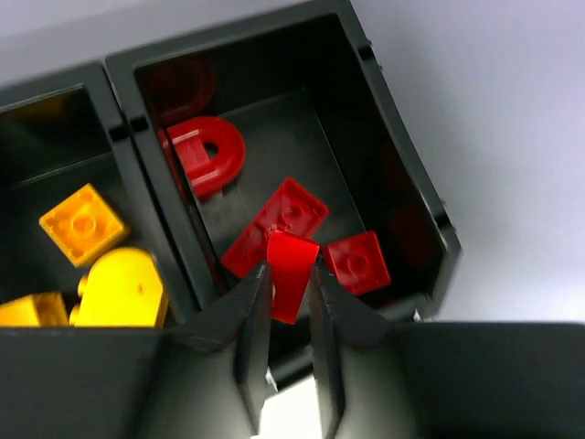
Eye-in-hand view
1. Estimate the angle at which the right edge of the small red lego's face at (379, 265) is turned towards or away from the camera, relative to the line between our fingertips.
away by 2°
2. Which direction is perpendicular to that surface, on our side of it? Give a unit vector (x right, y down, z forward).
(0.02, -0.21, -0.98)
